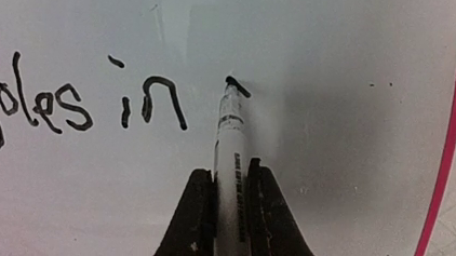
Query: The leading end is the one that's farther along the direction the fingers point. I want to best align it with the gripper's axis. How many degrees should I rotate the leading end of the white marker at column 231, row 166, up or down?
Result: turn it 15° up
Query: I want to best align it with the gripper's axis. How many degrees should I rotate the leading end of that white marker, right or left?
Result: 0°
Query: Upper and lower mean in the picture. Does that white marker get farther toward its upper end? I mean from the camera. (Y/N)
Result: Y
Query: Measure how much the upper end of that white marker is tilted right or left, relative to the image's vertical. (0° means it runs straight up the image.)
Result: 1° left
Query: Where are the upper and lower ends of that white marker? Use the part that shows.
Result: column 230, row 77 and column 232, row 255
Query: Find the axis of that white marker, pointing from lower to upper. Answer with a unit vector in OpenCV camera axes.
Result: (0.00, -0.52, 0.86)
